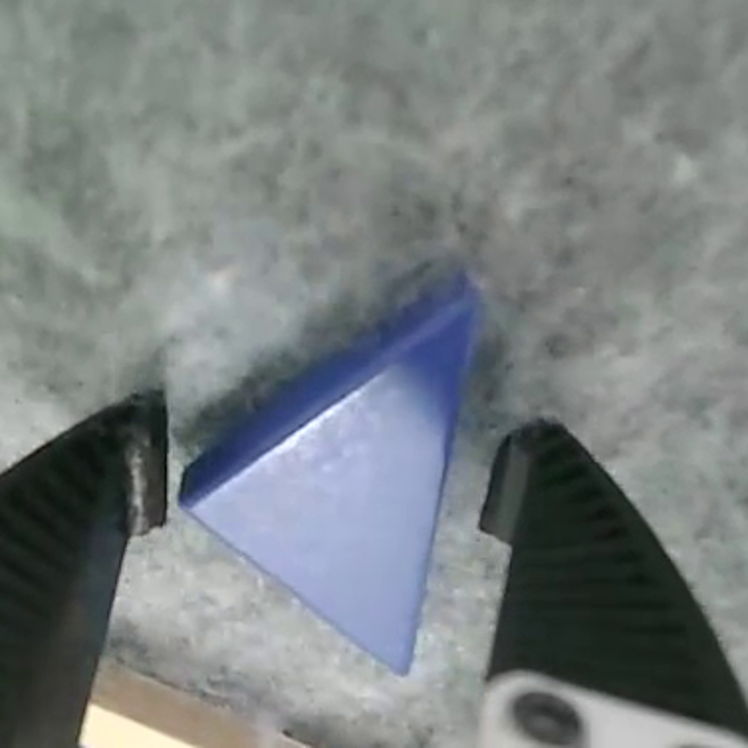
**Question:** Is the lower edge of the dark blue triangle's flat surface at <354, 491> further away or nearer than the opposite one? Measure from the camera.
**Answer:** Further away.

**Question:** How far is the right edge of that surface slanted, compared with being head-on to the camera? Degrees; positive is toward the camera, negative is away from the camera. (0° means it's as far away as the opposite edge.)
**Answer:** -10

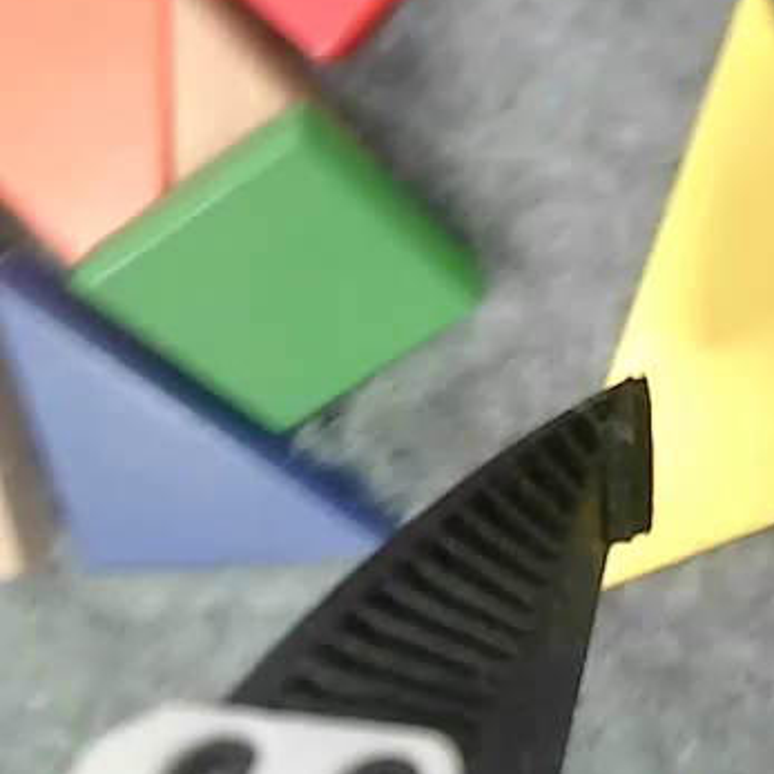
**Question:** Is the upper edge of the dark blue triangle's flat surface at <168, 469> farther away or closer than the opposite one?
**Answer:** Closer.

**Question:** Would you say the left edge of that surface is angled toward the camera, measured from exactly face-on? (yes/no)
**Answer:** No.

